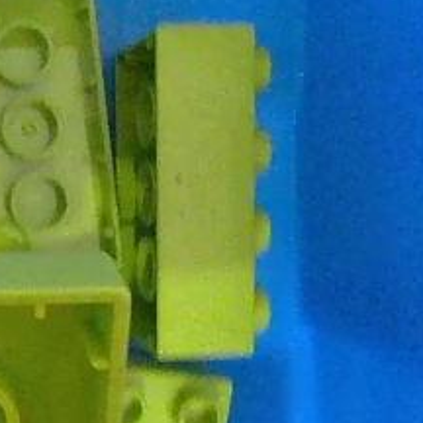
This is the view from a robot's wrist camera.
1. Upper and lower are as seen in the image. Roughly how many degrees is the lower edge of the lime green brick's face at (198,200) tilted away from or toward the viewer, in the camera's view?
away by 3 degrees
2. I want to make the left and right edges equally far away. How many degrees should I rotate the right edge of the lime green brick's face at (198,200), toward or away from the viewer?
turn it toward the viewer by 19 degrees
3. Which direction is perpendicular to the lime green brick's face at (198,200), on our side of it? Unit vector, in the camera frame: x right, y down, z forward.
[0.34, 0.06, -0.94]
